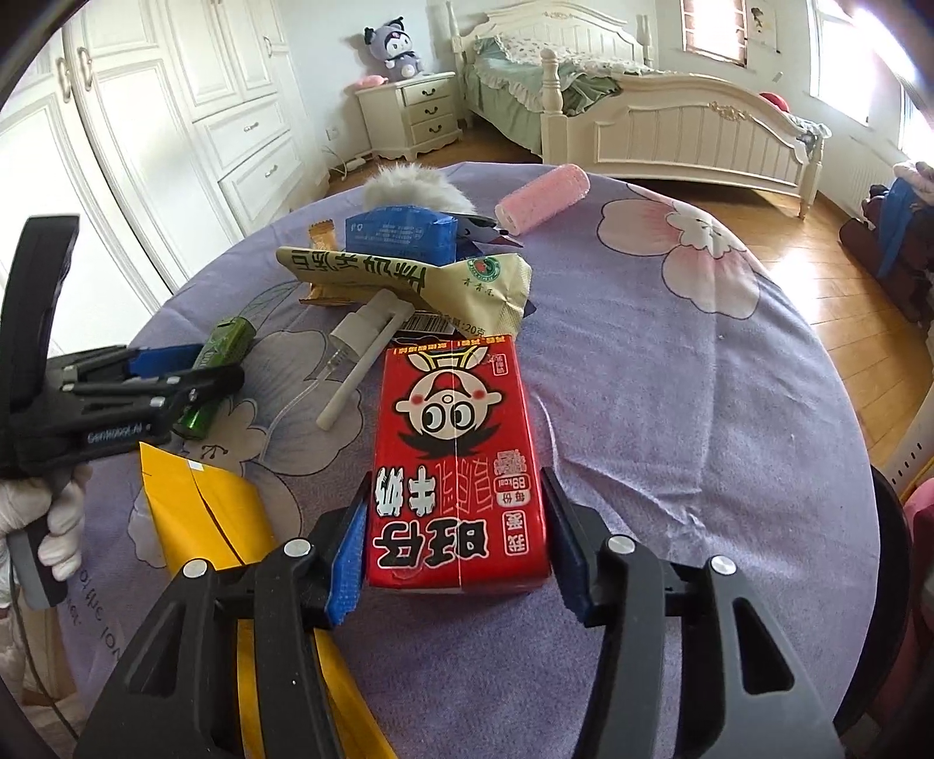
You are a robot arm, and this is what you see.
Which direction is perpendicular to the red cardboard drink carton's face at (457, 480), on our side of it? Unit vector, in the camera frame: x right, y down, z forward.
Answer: x=-0.13, y=-0.62, z=-0.78
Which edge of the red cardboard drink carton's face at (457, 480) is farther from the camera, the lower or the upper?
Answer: Upper.
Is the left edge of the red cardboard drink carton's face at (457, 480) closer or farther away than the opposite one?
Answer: Farther away.
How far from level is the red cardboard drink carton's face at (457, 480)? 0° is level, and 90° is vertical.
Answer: 1°.
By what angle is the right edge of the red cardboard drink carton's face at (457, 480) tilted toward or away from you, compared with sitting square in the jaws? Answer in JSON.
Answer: {"direction": "toward", "degrees": 9}
